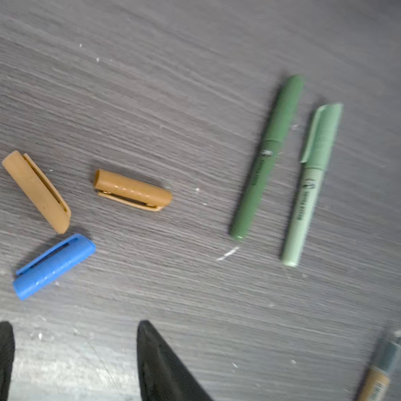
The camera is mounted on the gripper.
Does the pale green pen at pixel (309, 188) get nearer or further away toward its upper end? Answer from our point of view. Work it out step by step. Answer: Ends: upper (329, 103); lower (289, 266)
Axis, lower to upper (right, down, forward): [0.25, -0.94, 0.22]
Result: Further away.
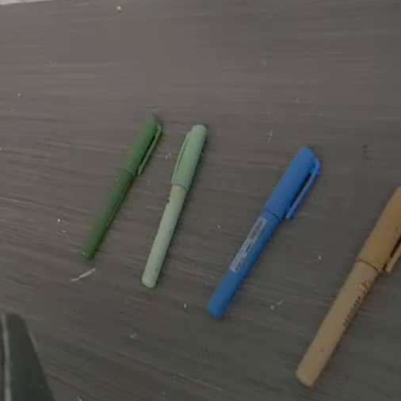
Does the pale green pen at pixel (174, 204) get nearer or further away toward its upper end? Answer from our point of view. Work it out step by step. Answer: Ends: upper (200, 124); lower (147, 287)
Axis, lower to upper (right, down, forward): [0.31, -0.87, 0.40]
Result: Further away.
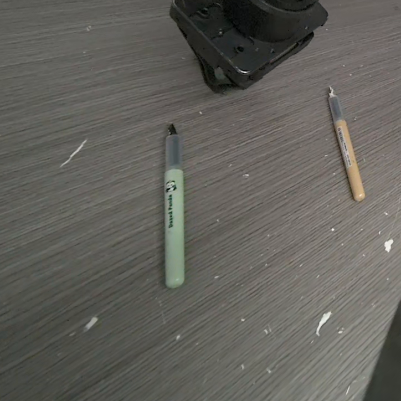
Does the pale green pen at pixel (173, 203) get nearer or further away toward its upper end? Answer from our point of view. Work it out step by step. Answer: Ends: upper (172, 124); lower (174, 287)
Axis, lower to upper (right, down, forward): [-0.09, -0.88, 0.46]
Result: Further away.
